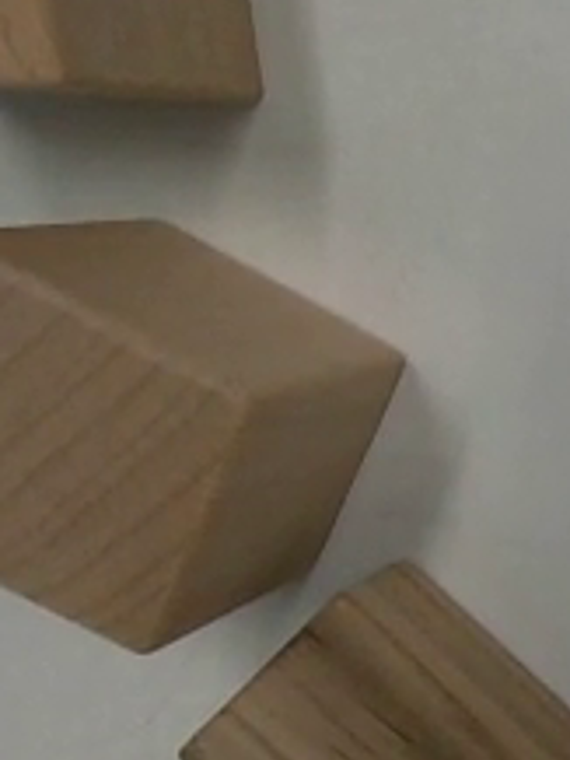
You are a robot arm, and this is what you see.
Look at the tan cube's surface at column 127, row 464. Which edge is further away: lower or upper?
Lower.
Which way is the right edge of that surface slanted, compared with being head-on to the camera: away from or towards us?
Towards.
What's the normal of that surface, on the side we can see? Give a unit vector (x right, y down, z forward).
[-0.47, 0.17, -0.86]
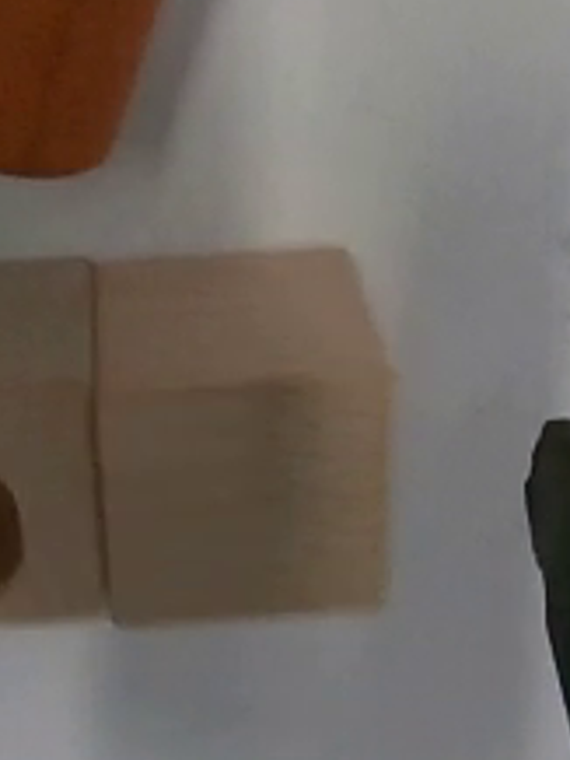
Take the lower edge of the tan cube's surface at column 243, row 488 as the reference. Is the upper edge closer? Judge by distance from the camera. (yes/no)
Yes.
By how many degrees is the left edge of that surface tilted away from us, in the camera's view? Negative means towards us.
-8
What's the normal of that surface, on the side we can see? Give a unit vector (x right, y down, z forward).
[0.14, 0.52, -0.84]
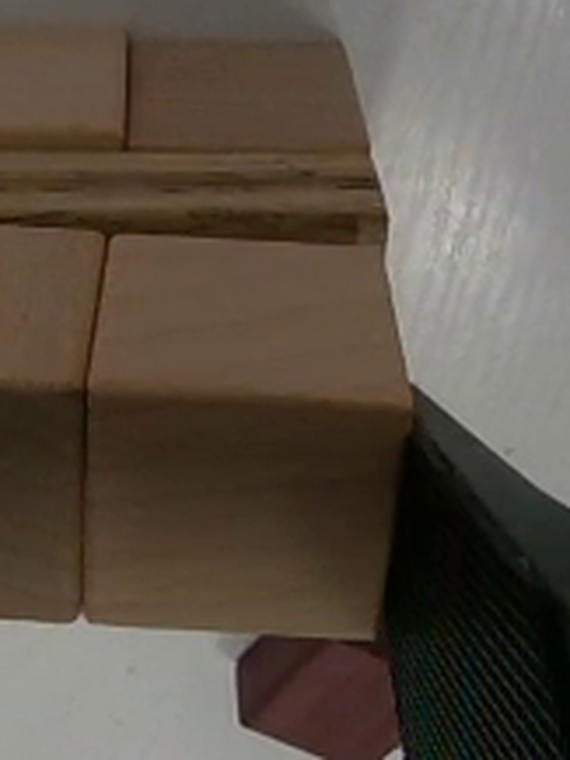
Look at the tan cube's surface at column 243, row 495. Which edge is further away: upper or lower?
Lower.
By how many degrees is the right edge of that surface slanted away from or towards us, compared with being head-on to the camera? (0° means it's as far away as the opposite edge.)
0°.
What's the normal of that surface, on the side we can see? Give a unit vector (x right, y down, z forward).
[0.02, 0.55, -0.84]
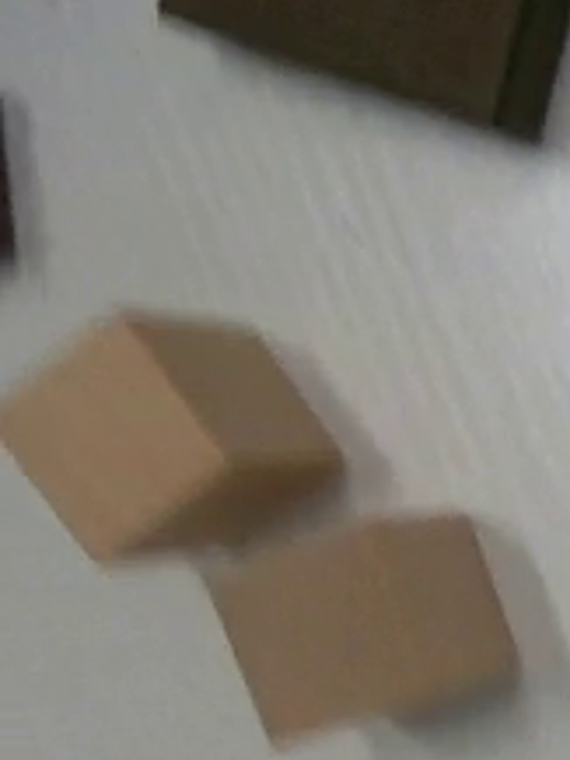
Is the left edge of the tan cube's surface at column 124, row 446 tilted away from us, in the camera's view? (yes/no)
Yes.
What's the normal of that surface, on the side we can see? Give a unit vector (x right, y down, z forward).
[-0.57, -0.04, -0.82]
